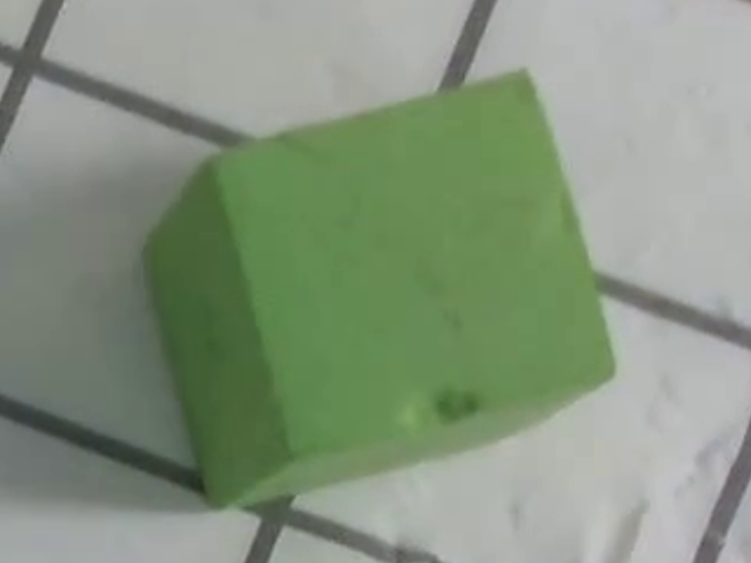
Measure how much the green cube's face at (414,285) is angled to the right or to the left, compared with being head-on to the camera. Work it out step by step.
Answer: Normal (right, down, forward): (0.28, -0.26, -0.92)
Result: 18 deg right
